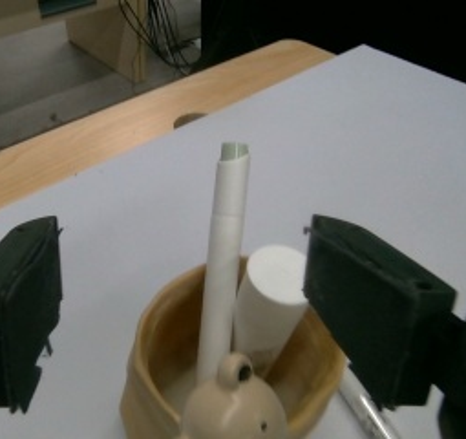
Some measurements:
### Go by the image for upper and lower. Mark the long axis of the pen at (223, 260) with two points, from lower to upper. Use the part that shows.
(210, 383) and (235, 143)

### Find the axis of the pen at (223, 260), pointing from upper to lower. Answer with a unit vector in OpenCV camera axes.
x=-0.10, y=0.99, z=0.08

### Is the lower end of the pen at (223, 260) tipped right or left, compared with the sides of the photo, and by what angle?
Left by 6°.

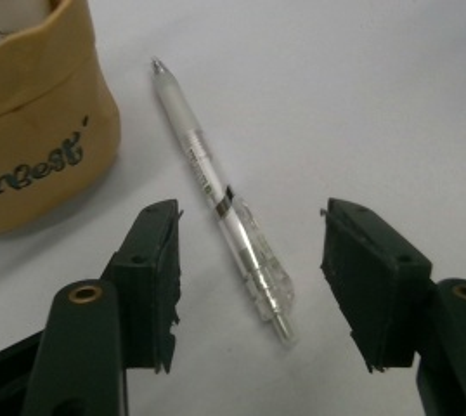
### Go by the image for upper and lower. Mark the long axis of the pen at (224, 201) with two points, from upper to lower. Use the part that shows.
(150, 61) and (297, 341)

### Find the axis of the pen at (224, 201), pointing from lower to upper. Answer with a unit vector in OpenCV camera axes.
x=-0.44, y=-0.82, z=0.36

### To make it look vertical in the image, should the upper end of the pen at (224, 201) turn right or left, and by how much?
Turn it right by 28°.

